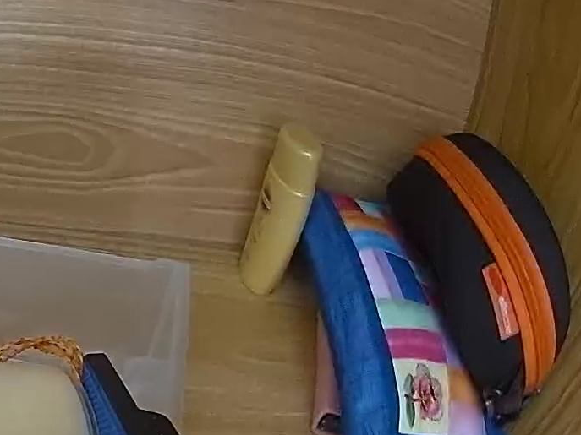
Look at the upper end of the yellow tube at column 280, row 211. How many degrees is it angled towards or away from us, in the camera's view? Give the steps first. Ends: upper column 304, row 129; lower column 251, row 292
Axis, lower to upper (right, down, forward): [0.31, -0.81, -0.49]
Result: 30° towards
